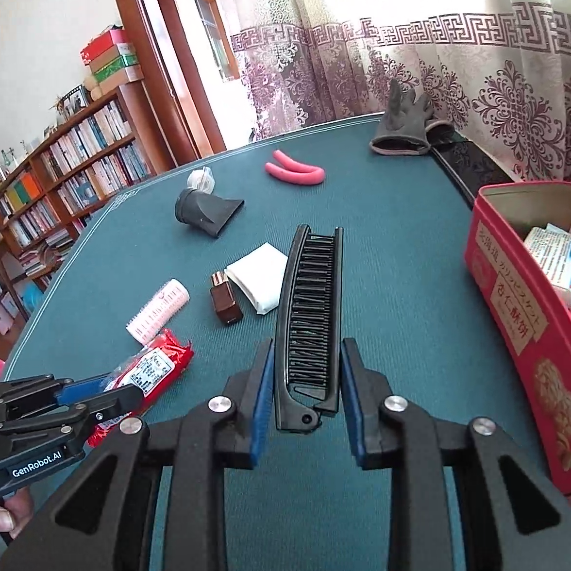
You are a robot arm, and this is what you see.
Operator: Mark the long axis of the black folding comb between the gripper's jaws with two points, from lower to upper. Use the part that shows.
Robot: (304, 434) and (316, 225)
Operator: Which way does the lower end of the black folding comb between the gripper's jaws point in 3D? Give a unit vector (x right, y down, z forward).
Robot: (-0.10, 0.79, -0.60)
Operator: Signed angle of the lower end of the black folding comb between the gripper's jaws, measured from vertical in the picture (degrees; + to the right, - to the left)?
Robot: -3
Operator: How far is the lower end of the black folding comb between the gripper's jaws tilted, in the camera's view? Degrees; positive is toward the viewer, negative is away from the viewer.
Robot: 33
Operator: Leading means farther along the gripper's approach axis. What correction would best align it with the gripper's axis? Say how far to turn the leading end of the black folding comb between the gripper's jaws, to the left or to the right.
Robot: Turn it 4 degrees left
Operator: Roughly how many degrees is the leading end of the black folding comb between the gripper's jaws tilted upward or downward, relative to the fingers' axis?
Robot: 35 degrees up
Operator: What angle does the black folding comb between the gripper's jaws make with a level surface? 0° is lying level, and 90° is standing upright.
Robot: 5 degrees
